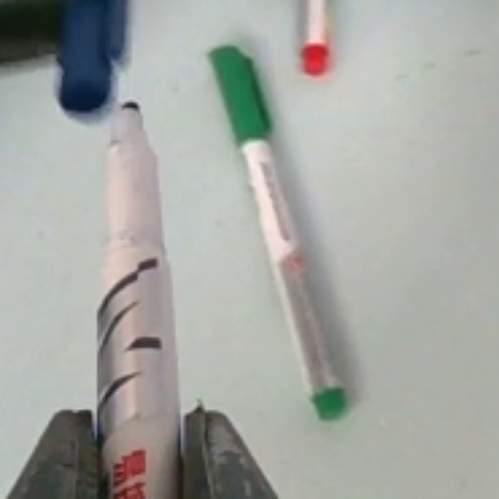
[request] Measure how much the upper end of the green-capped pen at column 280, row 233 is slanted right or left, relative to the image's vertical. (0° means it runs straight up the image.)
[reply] left by 15 deg
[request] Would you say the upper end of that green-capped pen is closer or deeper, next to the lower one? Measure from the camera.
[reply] deeper
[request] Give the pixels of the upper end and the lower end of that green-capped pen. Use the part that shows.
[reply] column 228, row 44 and column 331, row 419
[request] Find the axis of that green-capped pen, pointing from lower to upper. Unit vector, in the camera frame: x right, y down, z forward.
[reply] [-0.22, -0.86, 0.46]
